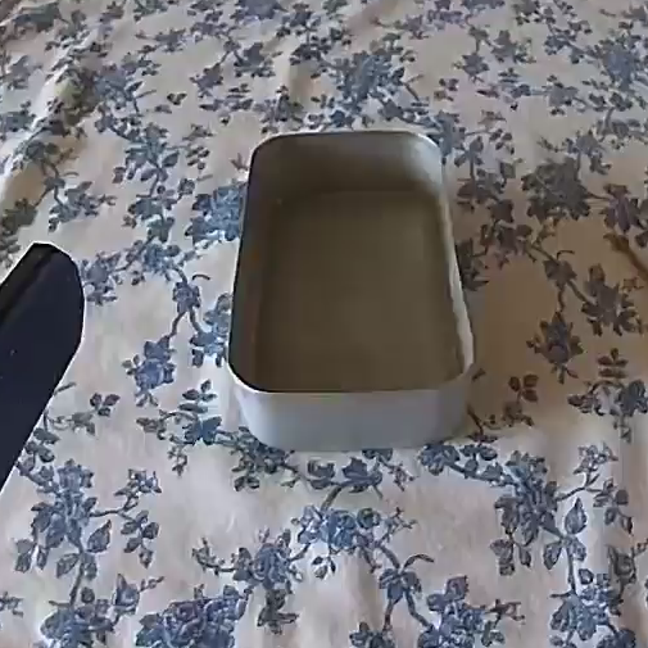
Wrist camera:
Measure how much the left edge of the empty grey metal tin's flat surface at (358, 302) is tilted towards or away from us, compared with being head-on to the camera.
away by 2°

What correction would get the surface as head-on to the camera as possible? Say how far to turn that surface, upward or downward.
turn it down by 41°

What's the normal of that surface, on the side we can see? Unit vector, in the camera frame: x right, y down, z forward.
x=-0.06, y=-0.63, z=-0.78

